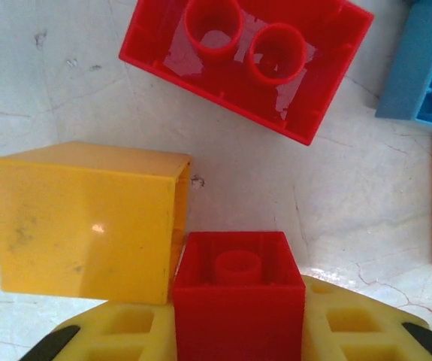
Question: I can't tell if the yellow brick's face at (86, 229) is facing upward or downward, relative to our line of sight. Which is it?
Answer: Downward.

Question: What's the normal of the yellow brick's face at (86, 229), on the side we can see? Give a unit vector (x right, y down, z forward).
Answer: (-0.04, 0.21, -0.98)

